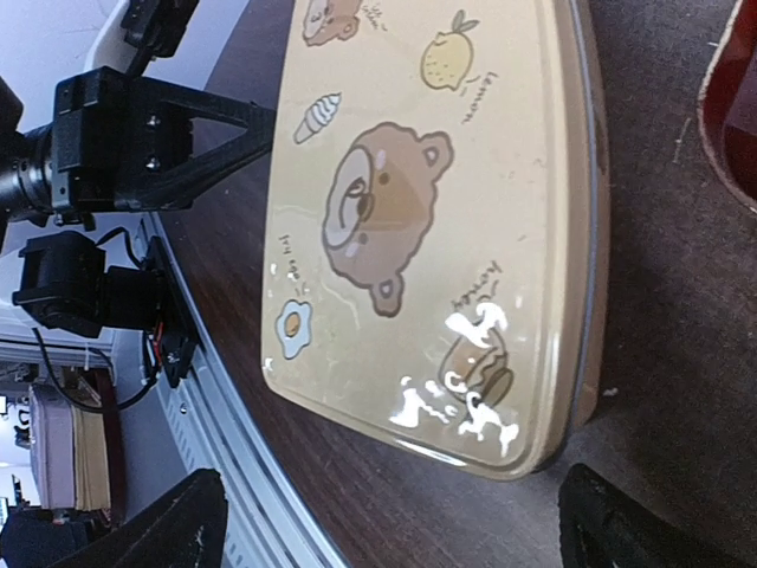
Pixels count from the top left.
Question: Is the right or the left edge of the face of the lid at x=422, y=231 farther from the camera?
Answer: Left.

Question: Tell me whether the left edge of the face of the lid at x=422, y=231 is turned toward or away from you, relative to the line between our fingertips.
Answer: Away.

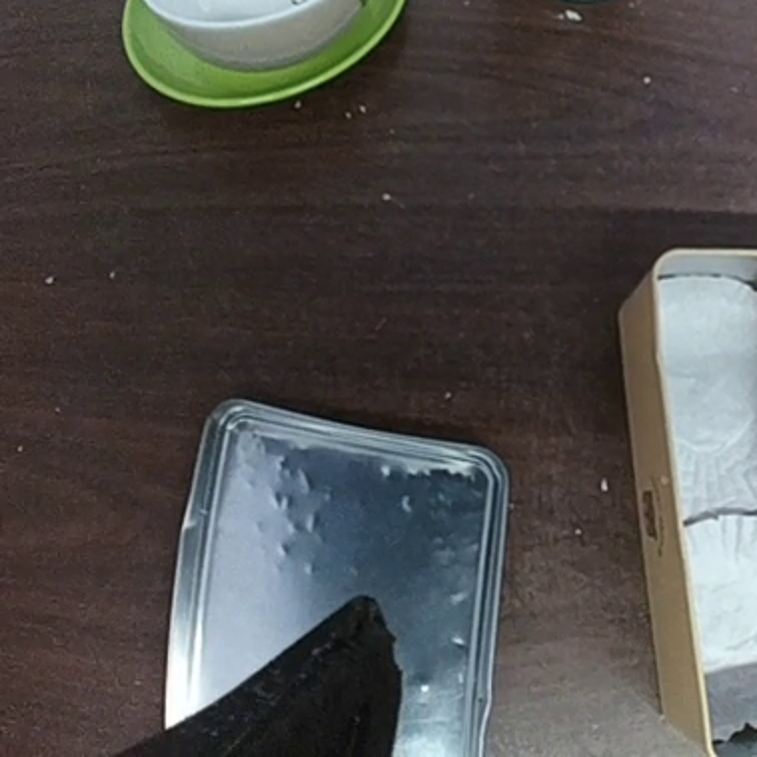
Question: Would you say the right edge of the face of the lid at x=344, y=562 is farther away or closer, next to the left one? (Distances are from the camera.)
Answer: Closer.

